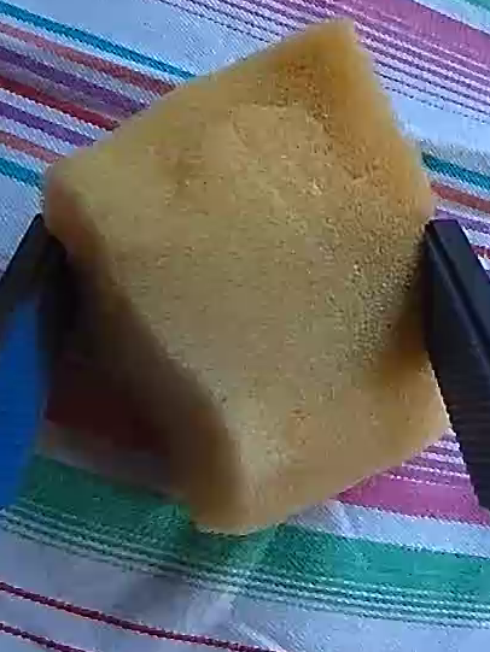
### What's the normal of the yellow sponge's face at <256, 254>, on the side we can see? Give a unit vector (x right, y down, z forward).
[0.29, -0.08, -0.95]

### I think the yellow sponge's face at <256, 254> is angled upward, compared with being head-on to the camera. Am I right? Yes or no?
yes

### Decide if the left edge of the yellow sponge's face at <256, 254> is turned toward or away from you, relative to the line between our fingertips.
toward

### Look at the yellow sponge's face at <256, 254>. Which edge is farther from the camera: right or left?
right

